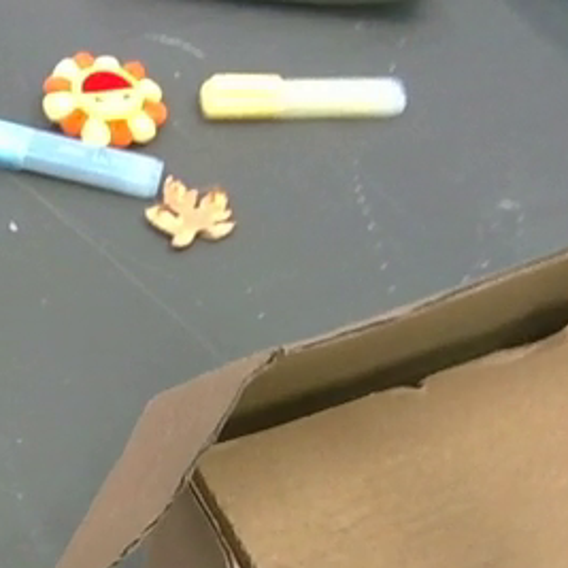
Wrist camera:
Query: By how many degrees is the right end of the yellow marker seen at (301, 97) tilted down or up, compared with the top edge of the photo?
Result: 0°
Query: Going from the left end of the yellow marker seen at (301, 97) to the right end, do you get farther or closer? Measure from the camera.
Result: farther
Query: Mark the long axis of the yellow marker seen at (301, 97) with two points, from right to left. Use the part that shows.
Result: (406, 98) and (200, 97)
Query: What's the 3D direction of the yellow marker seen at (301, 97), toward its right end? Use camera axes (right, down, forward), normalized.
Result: (0.94, 0.00, 0.35)
